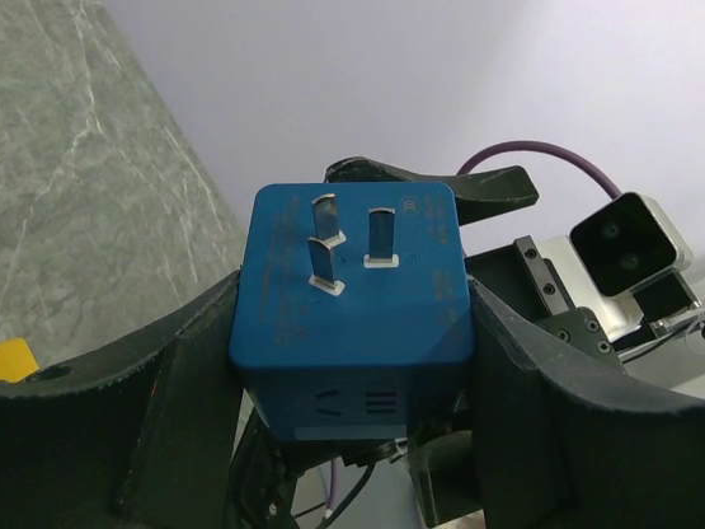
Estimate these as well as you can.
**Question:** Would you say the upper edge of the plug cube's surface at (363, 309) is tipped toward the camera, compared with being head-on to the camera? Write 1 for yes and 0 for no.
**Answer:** 0

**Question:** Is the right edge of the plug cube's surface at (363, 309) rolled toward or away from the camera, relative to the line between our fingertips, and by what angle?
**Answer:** 2° away from the camera

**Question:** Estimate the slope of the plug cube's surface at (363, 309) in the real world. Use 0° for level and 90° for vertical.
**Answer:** 66°

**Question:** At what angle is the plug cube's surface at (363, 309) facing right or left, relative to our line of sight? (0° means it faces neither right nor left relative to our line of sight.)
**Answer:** 0°

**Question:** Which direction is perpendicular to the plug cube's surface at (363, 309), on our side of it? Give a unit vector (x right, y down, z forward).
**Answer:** [-0.01, -0.54, -0.84]

